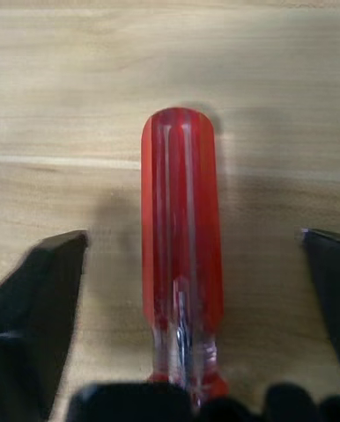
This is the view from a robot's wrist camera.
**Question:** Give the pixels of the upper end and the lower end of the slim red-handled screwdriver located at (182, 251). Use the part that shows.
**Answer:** (178, 107) and (185, 408)

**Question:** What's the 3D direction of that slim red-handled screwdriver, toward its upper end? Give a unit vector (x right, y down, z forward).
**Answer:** (-0.01, -0.95, 0.30)

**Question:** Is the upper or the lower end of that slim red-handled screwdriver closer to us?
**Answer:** lower

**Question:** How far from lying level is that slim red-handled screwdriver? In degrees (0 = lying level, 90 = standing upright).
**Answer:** 2°

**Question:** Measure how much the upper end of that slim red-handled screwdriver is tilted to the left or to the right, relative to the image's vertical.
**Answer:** left by 1°

